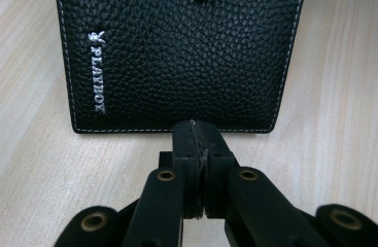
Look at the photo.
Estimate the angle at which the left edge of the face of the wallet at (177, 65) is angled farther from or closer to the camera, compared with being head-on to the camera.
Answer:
6 deg closer.
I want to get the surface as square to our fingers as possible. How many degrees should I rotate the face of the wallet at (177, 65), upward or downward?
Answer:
Turn it 2 deg up.
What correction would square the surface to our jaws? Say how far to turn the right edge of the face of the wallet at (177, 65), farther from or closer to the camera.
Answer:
Turn it 5 deg closer to the camera.
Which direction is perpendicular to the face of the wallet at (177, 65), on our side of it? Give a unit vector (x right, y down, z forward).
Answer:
[0.15, 0.33, -0.93]
